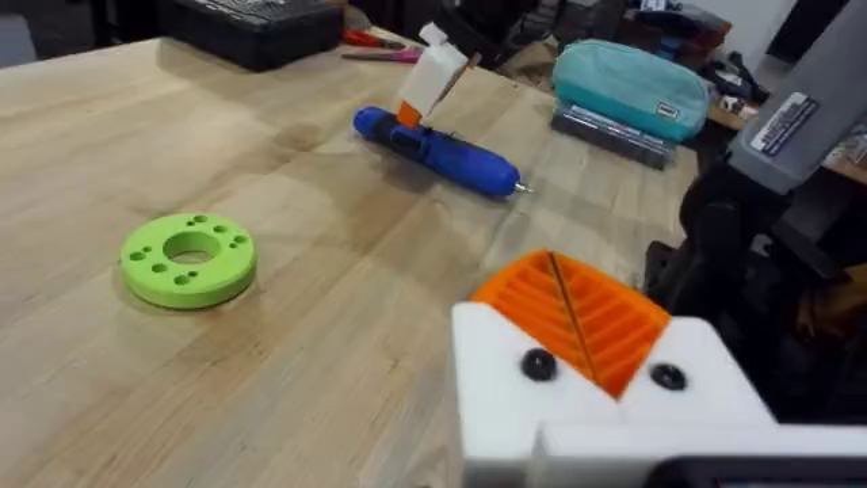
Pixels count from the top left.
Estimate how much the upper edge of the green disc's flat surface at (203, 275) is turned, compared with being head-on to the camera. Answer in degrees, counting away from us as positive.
47
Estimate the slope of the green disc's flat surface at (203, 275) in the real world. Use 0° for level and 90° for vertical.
1°.
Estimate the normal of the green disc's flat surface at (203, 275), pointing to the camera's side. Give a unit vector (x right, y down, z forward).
[0.24, -0.77, -0.60]
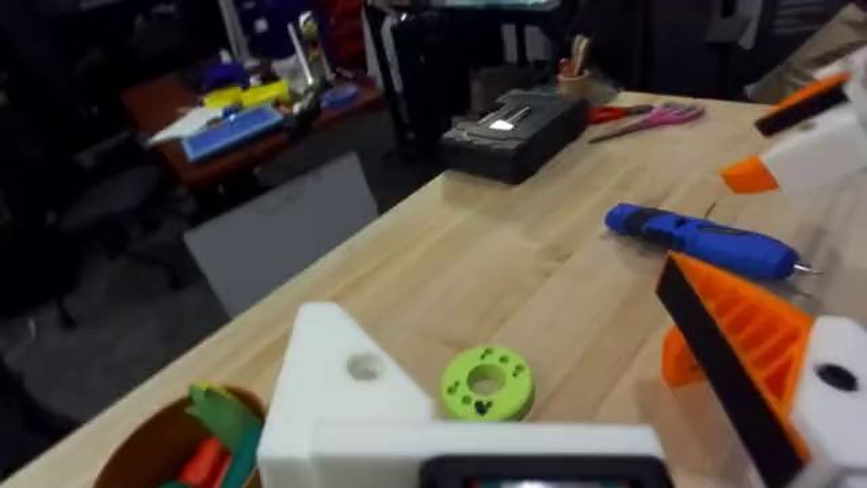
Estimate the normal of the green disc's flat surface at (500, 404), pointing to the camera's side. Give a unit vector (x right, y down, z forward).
[-0.21, -0.79, -0.57]
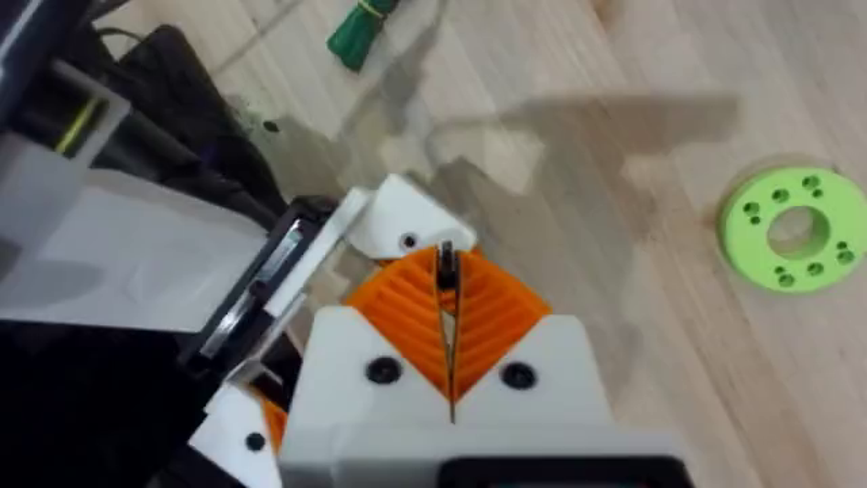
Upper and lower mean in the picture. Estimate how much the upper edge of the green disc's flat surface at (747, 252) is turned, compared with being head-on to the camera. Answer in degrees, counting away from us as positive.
-15
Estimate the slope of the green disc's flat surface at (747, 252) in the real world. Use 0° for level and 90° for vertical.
1°.
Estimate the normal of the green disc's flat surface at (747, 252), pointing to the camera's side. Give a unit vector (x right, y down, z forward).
[-0.22, 0.24, -0.95]
